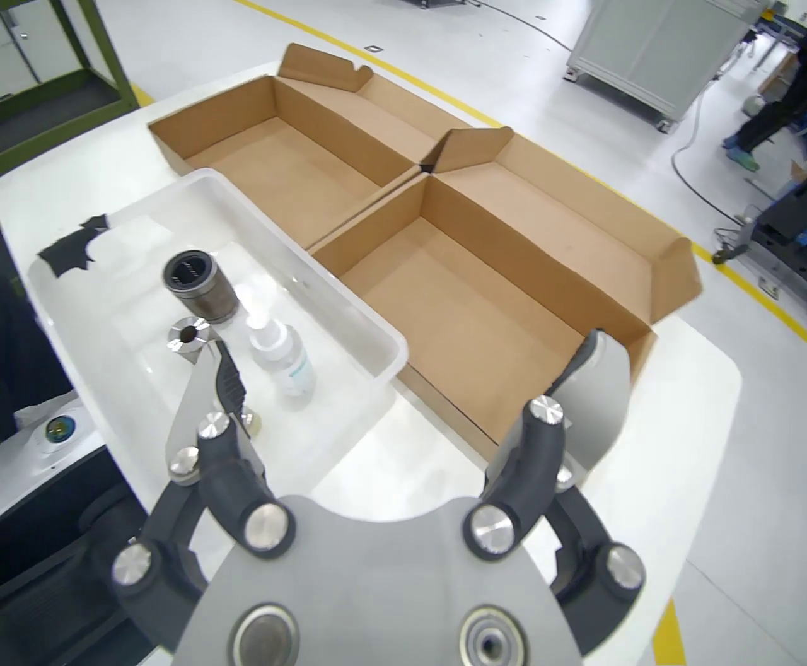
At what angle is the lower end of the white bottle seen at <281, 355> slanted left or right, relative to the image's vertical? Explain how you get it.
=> Ends: lower <306, 395>; upper <255, 313>
Result: right by 32°
